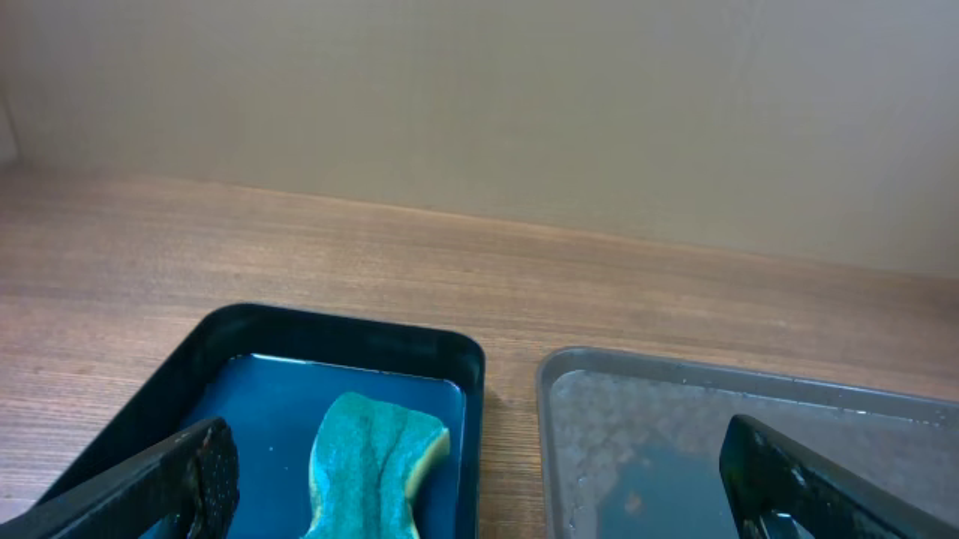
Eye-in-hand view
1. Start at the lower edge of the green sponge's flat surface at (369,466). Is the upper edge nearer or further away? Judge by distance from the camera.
further away
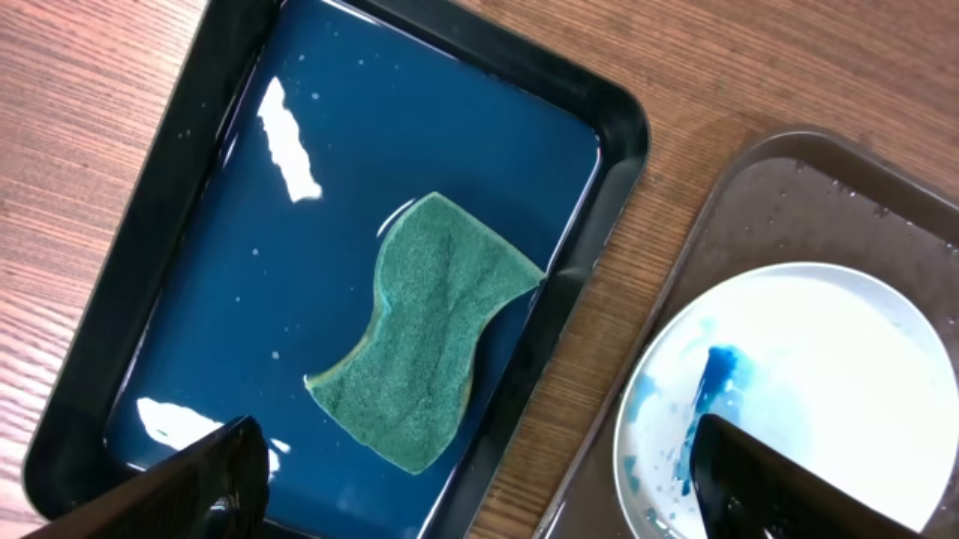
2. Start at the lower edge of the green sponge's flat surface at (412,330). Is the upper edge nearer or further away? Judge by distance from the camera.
nearer
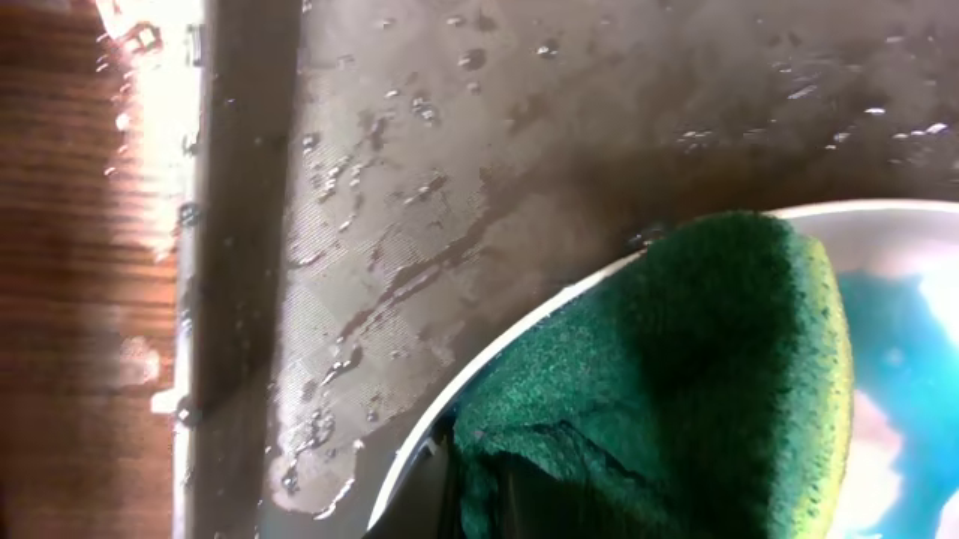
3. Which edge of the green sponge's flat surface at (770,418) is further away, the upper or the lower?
the lower edge
